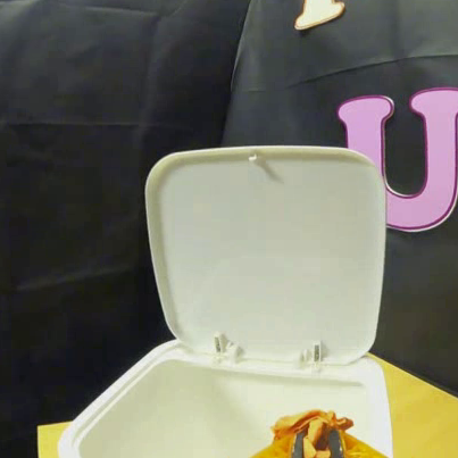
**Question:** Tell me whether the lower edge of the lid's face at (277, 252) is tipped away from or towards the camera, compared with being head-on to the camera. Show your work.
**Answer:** Normal (right, down, forward): (-0.35, 0.20, -0.92)
Result: away from the camera

